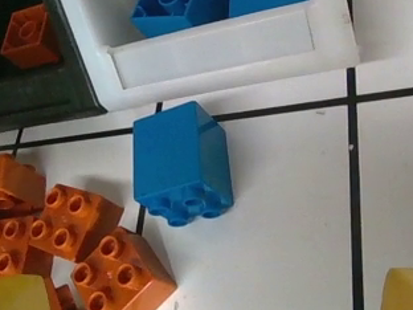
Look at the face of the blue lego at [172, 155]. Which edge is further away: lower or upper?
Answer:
upper
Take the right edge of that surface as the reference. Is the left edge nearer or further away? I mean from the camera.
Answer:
further away
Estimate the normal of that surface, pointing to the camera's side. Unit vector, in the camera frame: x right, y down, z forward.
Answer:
x=-0.44, y=-0.39, z=-0.81
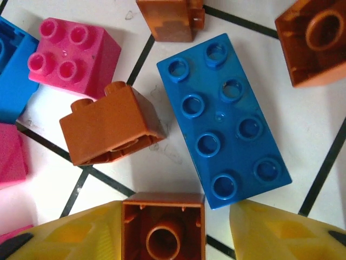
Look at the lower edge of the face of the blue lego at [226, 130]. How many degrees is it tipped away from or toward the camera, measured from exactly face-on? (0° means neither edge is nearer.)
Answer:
6° toward
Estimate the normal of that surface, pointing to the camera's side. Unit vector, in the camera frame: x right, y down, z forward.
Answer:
x=-0.18, y=-0.10, z=-0.98
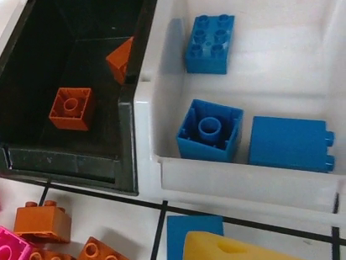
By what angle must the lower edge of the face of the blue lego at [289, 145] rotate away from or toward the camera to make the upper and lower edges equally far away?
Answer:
turn it 29° away from the camera
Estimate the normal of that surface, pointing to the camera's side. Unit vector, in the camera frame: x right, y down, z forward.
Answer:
x=-0.10, y=-0.51, z=-0.85
